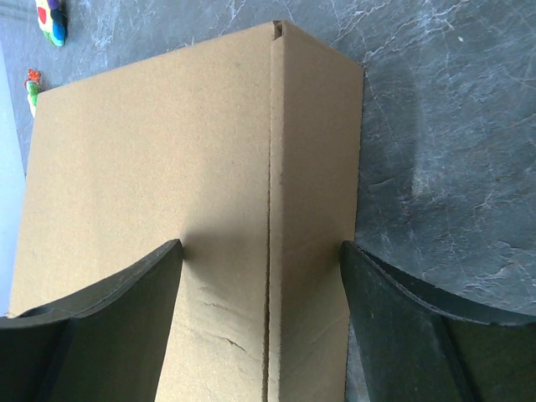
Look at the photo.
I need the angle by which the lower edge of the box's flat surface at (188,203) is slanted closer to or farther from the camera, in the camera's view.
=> 4° farther from the camera
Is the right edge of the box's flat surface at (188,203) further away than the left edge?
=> no
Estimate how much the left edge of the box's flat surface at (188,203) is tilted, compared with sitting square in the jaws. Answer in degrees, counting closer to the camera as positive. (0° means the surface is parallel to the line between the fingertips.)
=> -37
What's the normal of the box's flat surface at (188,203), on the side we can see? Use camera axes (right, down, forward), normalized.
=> x=-0.60, y=0.04, z=-0.80
